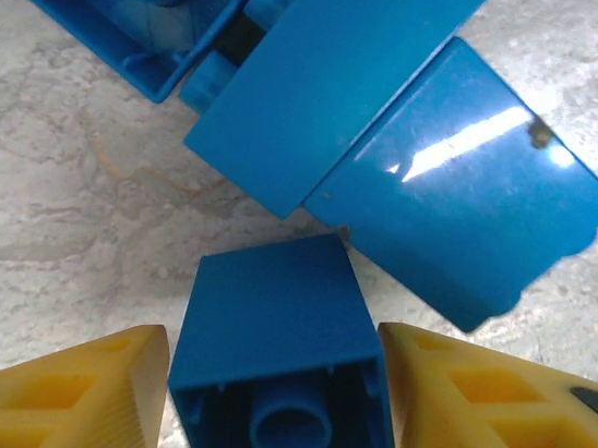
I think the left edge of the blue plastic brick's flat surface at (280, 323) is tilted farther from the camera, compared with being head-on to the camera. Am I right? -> Yes.
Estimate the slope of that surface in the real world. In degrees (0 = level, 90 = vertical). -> 89 degrees.
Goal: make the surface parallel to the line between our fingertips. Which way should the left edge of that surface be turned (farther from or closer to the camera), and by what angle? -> Turn it closer to the camera by 10 degrees.
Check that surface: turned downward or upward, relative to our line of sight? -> Up.
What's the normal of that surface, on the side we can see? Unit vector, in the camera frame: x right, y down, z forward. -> [-0.15, -0.90, -0.41]
